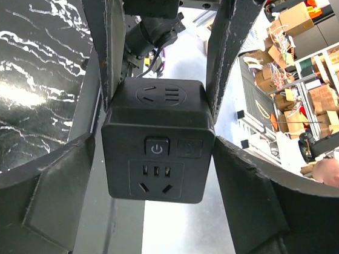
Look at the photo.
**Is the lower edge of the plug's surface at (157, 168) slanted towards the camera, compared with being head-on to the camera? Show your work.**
Normal (right, down, forward): [-0.01, 0.54, -0.84]
Result: No.

